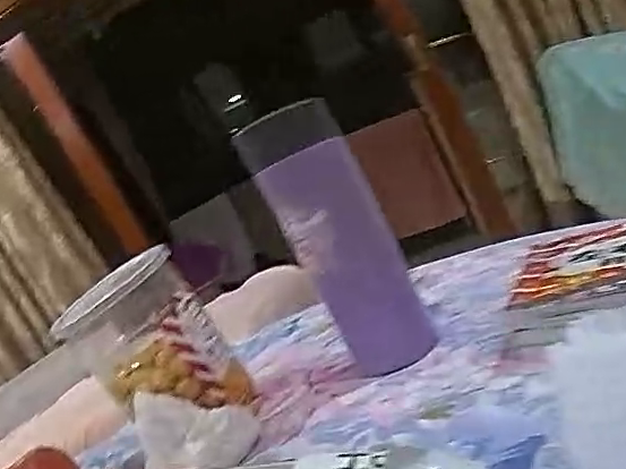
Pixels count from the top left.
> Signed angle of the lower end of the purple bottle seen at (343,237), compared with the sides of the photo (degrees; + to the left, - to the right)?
-26
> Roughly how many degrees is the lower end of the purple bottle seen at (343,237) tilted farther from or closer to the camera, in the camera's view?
farther by 5 deg
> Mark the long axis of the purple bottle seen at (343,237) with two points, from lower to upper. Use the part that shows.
(403,368) and (278,110)
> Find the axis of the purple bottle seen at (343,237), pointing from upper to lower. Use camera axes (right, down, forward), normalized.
(0.42, 0.90, 0.06)
